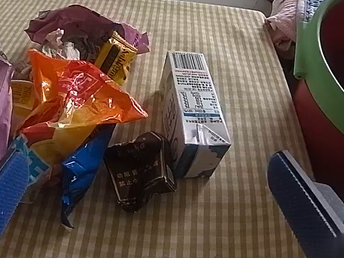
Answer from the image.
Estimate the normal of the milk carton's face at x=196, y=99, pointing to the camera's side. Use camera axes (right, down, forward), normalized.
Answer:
x=0.21, y=-0.60, z=-0.77
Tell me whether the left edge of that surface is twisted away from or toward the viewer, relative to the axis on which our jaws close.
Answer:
toward
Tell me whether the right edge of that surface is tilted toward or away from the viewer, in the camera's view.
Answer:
away
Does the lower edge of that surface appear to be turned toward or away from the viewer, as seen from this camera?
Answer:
toward
